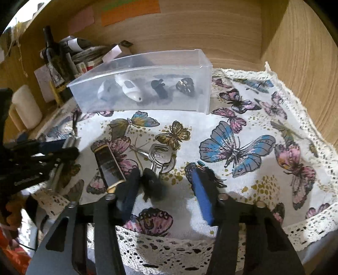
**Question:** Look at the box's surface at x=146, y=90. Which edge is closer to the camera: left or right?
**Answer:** Right.

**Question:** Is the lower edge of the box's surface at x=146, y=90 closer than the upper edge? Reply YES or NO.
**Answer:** NO

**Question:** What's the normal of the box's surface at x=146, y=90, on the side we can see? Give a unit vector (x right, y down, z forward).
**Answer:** x=-0.16, y=0.74, z=-0.65

